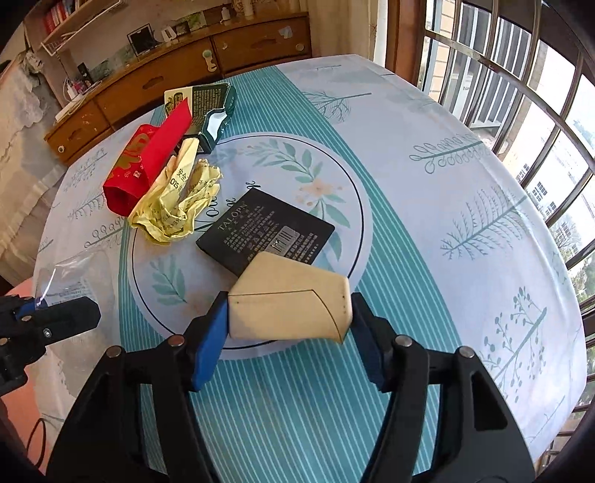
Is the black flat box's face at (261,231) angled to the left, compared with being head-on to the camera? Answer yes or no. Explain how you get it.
Normal (right, down, forward): (-0.10, -0.45, -0.89)
Result: yes
